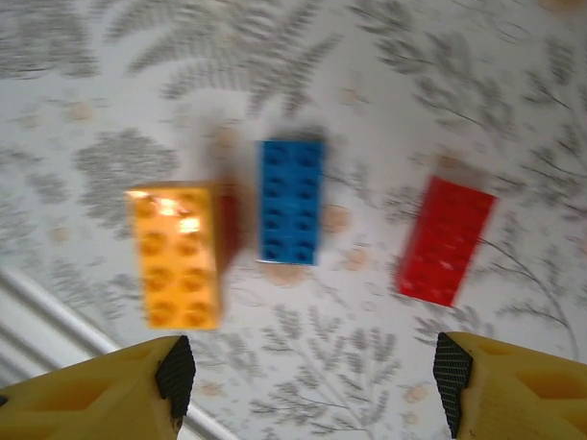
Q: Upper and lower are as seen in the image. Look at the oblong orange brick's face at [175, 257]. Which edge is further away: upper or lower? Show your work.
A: Normal (right, down, forward): x=-0.05, y=0.26, z=-0.96
Result: Lower
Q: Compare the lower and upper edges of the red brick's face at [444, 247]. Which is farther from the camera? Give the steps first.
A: Normal (right, down, forward): x=-0.10, y=0.28, z=-0.95
Result: Lower
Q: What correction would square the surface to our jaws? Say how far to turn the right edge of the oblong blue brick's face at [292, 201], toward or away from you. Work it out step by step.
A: Normal (right, down, forward): x=-0.08, y=0.26, z=-0.96
Line between the fingertips: x=1.00, y=-0.02, z=-0.04
Result: Turn it 3° away from me
